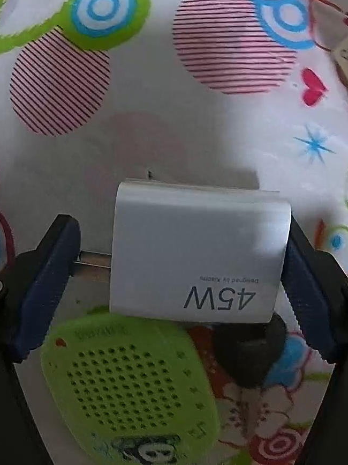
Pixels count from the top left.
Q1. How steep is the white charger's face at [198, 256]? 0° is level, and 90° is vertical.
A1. 4°

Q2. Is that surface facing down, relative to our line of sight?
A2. yep

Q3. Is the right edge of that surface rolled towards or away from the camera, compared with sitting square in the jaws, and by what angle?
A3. towards the camera by 2°

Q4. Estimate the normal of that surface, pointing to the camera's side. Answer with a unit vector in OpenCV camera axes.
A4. x=-0.03, y=0.13, z=-0.99

